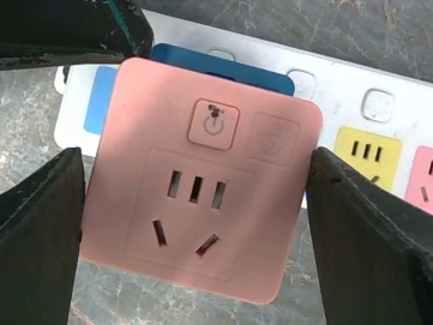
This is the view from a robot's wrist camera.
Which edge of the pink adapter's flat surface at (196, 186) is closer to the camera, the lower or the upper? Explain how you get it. Normal (right, down, forward): (0.06, 0.12, -0.99)
Result: Upper
